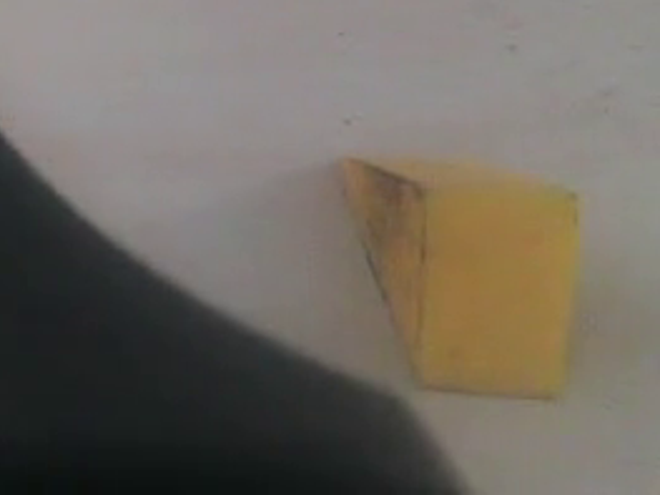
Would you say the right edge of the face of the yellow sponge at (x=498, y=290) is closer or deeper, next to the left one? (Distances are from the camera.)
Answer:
Deeper
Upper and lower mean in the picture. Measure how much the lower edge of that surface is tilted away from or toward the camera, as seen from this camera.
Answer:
Away by 28°
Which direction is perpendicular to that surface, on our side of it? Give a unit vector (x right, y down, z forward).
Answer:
x=0.14, y=0.44, z=-0.89
